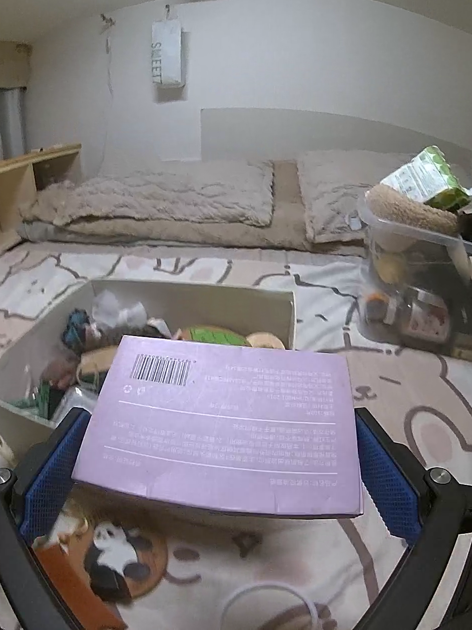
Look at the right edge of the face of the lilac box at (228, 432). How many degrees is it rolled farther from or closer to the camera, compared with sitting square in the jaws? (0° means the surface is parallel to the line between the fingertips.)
0°
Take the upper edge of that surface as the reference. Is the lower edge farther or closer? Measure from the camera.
Closer
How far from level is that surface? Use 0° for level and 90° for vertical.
14°
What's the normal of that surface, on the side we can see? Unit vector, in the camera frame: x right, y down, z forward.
x=0.04, y=-0.68, z=-0.73
